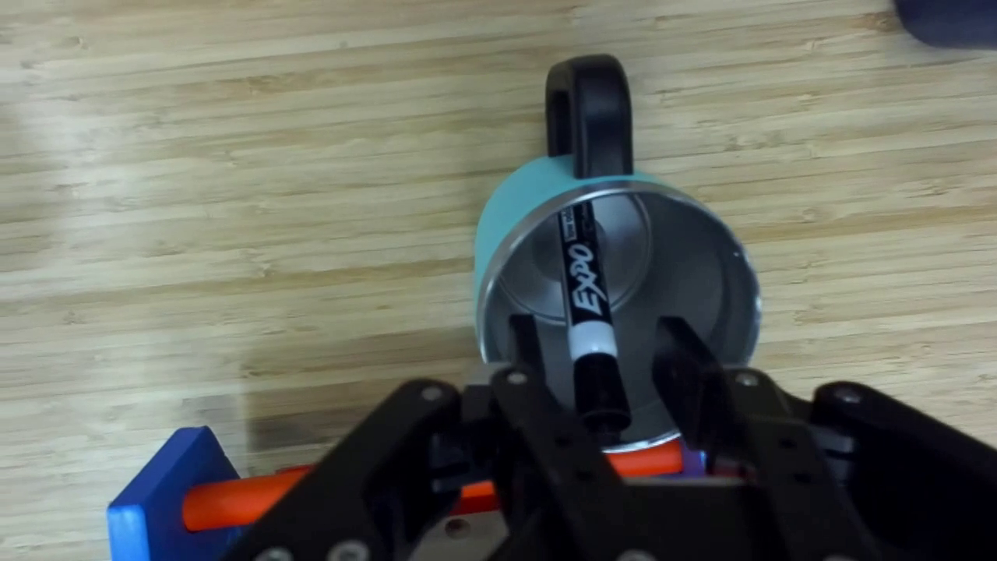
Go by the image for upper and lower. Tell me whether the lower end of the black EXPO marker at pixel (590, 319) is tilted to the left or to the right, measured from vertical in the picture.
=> to the right
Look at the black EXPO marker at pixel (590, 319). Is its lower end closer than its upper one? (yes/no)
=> yes
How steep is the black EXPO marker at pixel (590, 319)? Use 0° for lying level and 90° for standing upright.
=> 52 deg
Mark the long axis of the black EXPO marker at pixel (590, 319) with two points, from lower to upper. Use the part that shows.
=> (608, 437) and (572, 204)
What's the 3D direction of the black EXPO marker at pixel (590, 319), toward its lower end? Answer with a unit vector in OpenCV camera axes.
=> x=0.05, y=0.83, z=-0.55
